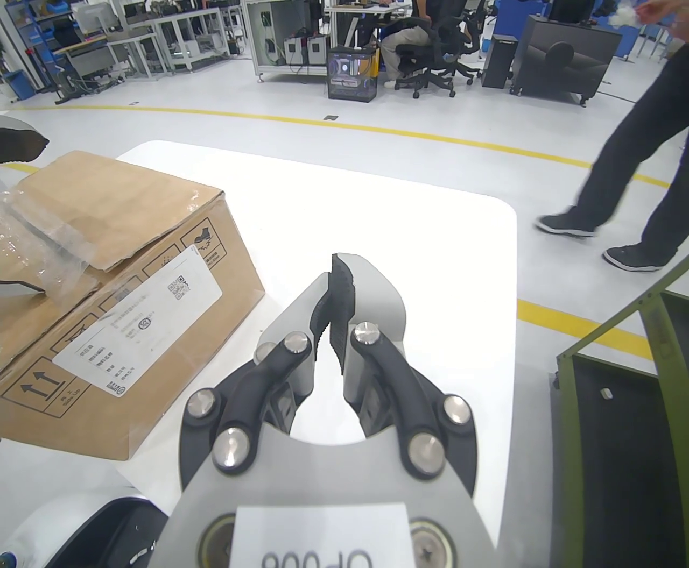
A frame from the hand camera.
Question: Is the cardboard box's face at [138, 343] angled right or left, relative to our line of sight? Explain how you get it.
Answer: Normal (right, down, forward): x=0.88, y=0.36, z=-0.31
Result: Right.

